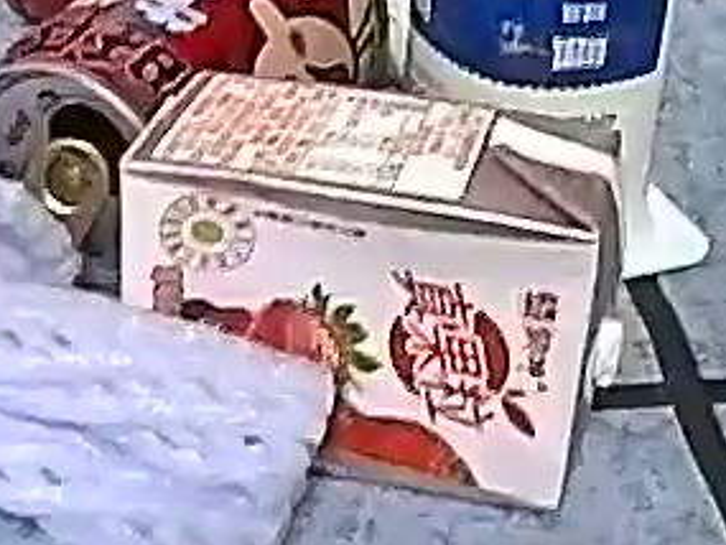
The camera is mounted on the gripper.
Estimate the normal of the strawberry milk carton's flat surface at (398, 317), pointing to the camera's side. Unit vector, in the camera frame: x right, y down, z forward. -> [-0.25, 0.47, -0.85]
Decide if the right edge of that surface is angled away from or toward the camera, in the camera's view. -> Toward the camera
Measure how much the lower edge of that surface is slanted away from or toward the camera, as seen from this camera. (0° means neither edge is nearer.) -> 30° away from the camera
